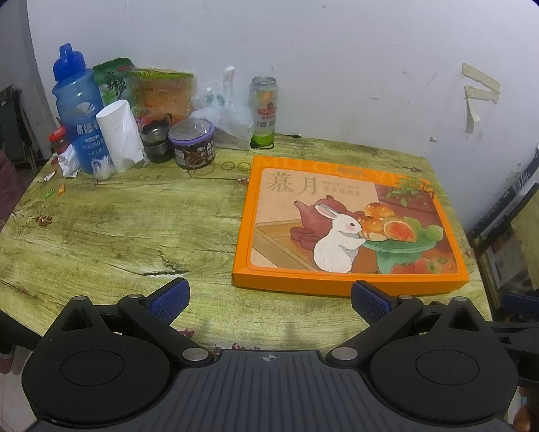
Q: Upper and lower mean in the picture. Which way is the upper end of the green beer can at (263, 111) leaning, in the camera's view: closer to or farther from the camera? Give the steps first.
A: Ends: upper (262, 76); lower (265, 147)
Axis, lower to upper (right, down, forward): [-0.02, -0.68, -0.73]
Result: closer
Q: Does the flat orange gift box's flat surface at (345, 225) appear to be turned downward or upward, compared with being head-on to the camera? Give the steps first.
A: Normal (right, down, forward): [0.06, -0.63, -0.77]
Result: up
